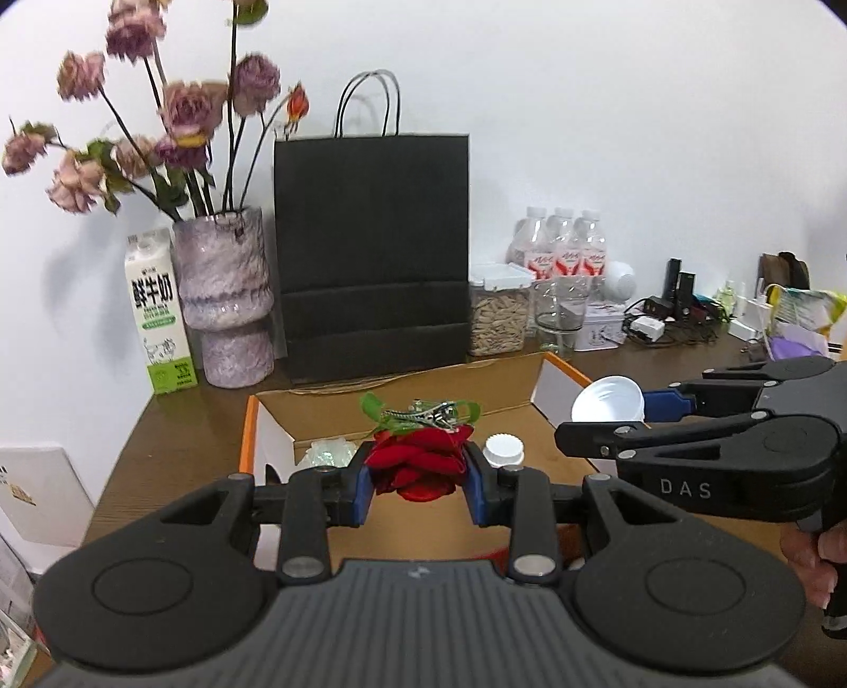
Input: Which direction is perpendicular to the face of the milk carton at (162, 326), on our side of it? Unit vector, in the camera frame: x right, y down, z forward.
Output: [0.50, 0.32, -0.81]
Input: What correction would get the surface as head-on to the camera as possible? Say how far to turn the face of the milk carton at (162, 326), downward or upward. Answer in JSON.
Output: {"turn": "up", "degrees": 16}
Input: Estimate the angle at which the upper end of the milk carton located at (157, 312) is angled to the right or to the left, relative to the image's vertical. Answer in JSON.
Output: {"direction": "left", "degrees": 12}
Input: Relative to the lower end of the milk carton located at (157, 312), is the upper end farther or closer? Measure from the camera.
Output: Closer.
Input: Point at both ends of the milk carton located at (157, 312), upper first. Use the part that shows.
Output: (144, 232) and (177, 391)
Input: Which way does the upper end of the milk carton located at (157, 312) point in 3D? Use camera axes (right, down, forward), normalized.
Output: [-0.03, -0.93, -0.36]
